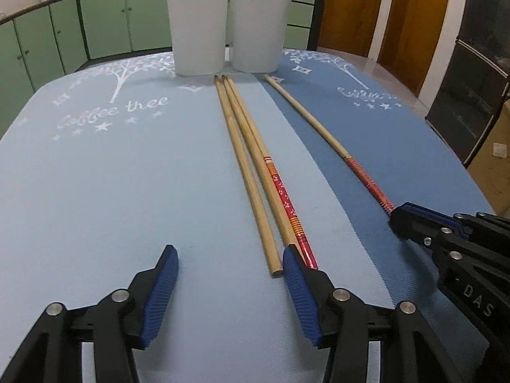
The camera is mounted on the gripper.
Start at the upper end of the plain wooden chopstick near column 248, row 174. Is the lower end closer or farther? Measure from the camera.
closer

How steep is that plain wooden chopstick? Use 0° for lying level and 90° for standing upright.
0 degrees

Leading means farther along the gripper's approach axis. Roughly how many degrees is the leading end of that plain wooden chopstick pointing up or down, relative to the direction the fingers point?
35 degrees up

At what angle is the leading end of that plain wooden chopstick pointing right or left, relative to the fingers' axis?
12 degrees left

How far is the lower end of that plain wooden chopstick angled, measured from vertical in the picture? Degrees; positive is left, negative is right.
-18

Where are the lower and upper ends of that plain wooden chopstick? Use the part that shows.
column 278, row 275 and column 215, row 75

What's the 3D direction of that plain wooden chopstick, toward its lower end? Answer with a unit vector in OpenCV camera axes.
(0.24, 0.77, -0.59)

